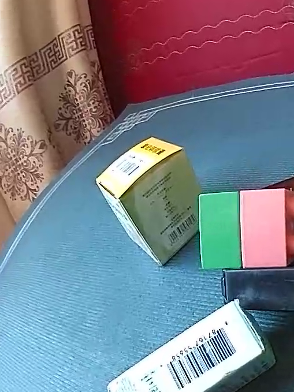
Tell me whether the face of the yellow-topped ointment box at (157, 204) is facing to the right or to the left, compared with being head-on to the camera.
to the right
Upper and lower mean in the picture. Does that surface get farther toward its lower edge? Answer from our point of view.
yes
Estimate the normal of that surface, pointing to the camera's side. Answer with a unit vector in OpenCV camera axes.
x=0.42, y=0.27, z=-0.87
